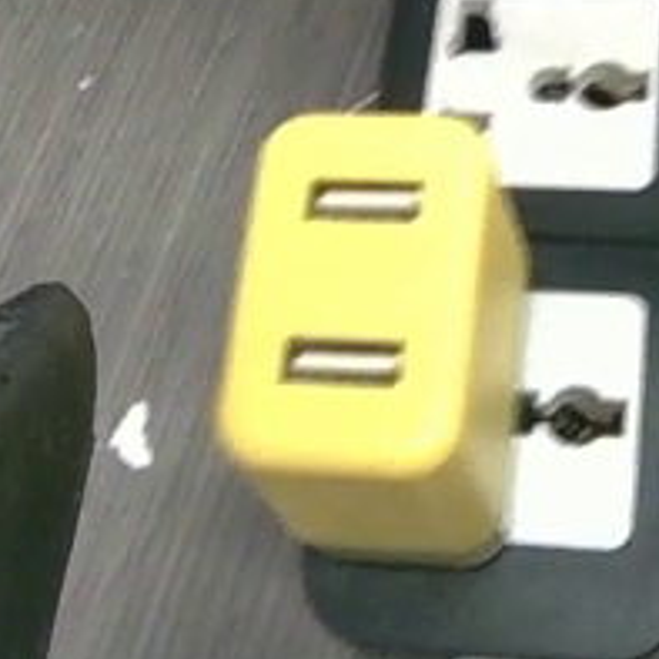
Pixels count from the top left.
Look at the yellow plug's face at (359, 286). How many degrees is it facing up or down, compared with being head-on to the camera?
21° up.

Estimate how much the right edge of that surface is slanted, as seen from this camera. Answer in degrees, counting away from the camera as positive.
-13

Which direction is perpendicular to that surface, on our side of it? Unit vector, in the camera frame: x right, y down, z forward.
[-0.23, -0.33, -0.92]

